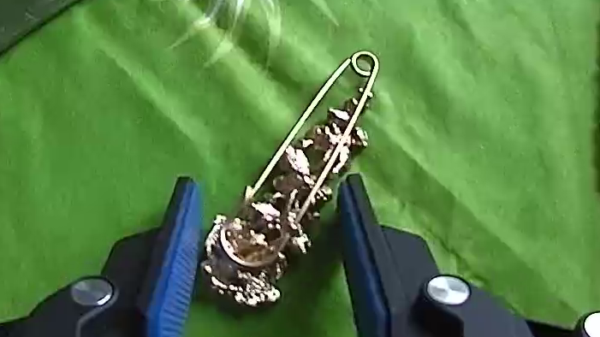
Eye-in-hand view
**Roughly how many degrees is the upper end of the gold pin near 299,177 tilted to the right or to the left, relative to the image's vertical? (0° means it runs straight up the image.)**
Right by 31°.

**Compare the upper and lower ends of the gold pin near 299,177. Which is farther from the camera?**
Upper.

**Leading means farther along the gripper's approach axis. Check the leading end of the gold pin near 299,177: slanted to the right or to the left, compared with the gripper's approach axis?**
Right.

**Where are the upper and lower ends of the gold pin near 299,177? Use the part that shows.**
370,52 and 224,299

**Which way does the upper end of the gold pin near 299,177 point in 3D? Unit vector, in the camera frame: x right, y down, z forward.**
[0.47, -0.80, 0.36]

